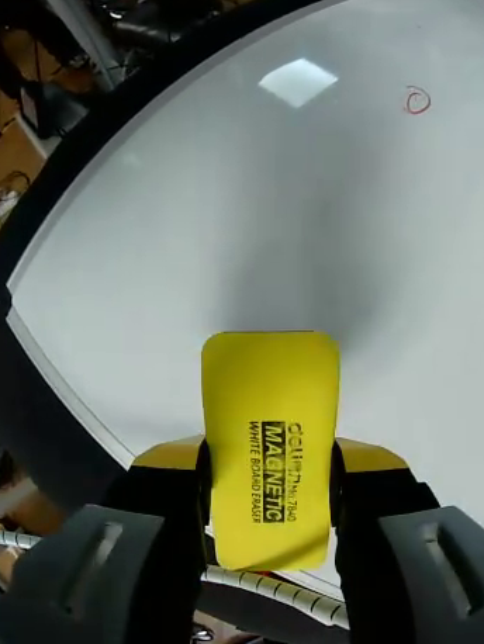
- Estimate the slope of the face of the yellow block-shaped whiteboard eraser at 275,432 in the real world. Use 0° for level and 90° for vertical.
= 5 deg
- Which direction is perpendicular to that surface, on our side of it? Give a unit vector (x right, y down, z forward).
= x=-0.06, y=-0.05, z=-1.00
